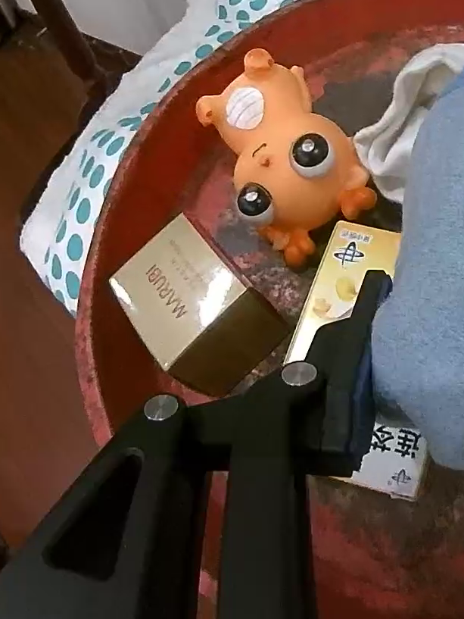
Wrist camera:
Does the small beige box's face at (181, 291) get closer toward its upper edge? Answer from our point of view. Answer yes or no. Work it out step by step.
Normal (right, down, forward): x=-0.40, y=-0.33, z=-0.86
Result: no
